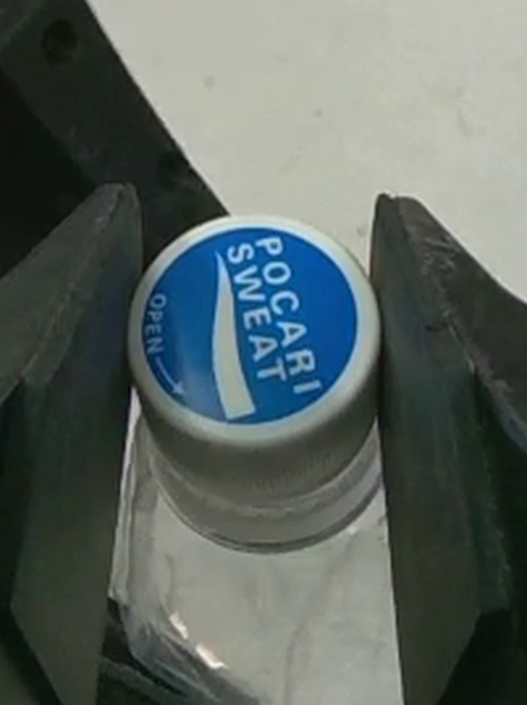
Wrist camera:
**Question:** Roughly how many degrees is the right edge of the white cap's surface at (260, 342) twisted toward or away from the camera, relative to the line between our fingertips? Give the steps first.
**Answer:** Normal (right, down, forward): [-0.03, -0.22, -0.98]
Line between the fingertips: [1.00, 0.00, 0.00]
Result: Toward the camera by 1°

